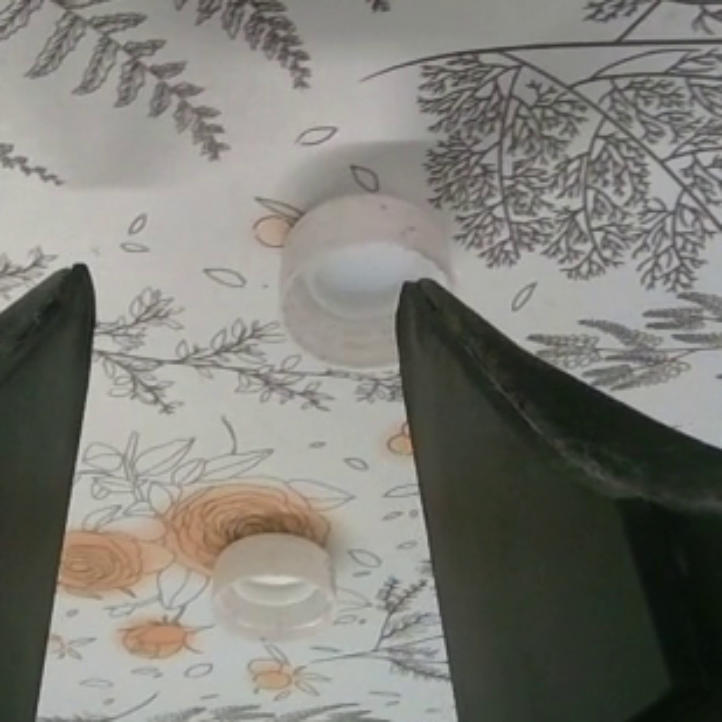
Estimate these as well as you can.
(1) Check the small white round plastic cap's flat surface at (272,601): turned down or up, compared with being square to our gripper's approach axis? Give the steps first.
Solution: Normal (right, down, forward): (0.10, 0.59, -0.80)
Fingers: (-0.06, -0.88, 0.48)
Result: up
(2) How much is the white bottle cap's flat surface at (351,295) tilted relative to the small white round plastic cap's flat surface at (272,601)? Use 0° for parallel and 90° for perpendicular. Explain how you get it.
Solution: Normal (right, down, forward): (0.07, 0.78, -0.62)
Other normal: (0.10, 0.59, -0.80)
Result: 16°
